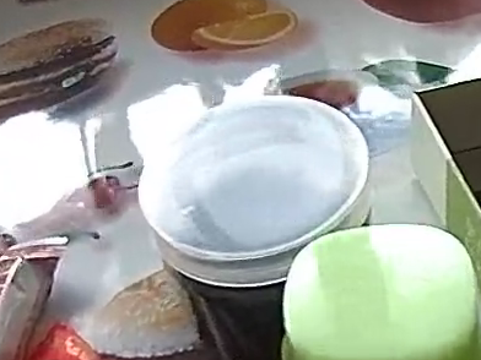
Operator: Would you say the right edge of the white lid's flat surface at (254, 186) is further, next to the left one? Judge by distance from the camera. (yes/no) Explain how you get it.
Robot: Normal (right, down, forward): x=-0.18, y=-0.71, z=-0.68
Result: No.
